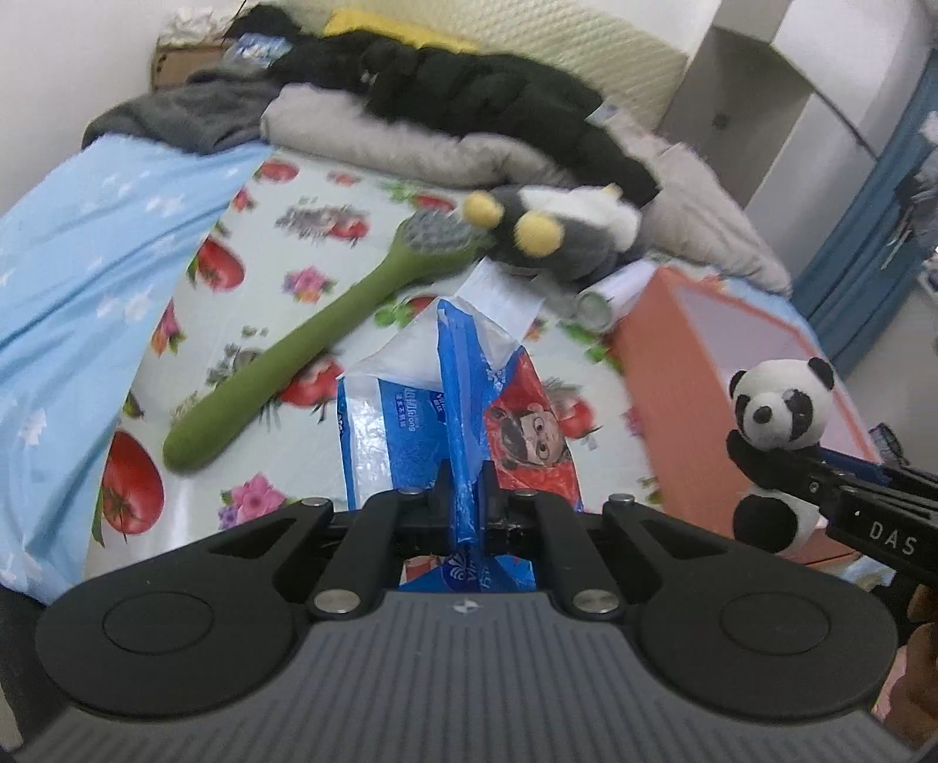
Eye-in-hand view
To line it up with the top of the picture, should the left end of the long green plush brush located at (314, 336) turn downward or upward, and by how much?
Turn it up by 40°.
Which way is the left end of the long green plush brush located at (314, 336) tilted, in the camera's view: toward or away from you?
Toward.
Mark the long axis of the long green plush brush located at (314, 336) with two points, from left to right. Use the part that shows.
(168, 470) and (473, 215)
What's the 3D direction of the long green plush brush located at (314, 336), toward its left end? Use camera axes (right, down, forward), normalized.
x=-0.42, y=0.59, z=-0.69
